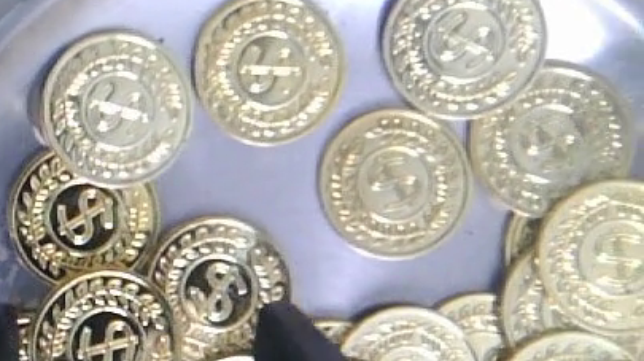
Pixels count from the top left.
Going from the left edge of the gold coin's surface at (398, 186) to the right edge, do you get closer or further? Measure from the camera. Further
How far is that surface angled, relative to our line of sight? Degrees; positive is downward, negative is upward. 5
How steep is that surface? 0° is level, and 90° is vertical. 5°
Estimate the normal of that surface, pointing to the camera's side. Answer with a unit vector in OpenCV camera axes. (0.22, 0.07, -0.97)
